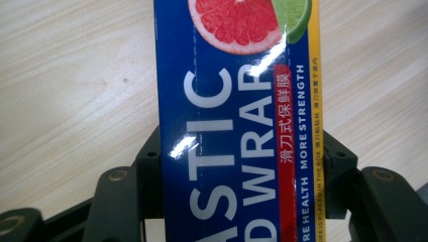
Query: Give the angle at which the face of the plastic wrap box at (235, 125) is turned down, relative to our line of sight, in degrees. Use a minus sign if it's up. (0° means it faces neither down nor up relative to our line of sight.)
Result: 3
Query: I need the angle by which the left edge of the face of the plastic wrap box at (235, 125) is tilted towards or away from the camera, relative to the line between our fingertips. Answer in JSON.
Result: {"direction": "towards", "degrees": 1}
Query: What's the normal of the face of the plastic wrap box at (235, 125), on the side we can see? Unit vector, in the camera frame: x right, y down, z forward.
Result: x=0.02, y=0.03, z=-1.00
